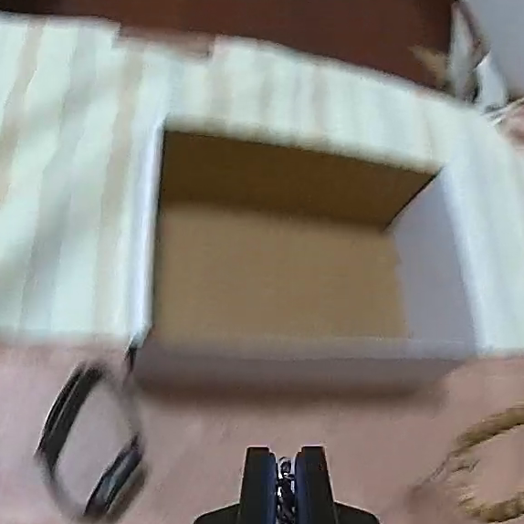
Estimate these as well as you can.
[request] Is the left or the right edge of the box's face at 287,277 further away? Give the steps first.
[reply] Normal (right, down, forward): [0.30, -0.43, -0.85]
Result: right
